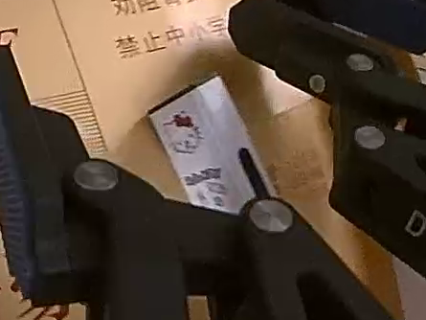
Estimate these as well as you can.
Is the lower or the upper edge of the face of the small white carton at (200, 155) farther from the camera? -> lower
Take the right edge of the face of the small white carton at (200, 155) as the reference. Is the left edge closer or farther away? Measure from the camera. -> farther away
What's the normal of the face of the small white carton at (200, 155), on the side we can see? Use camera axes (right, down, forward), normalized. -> [-0.66, 0.40, -0.63]
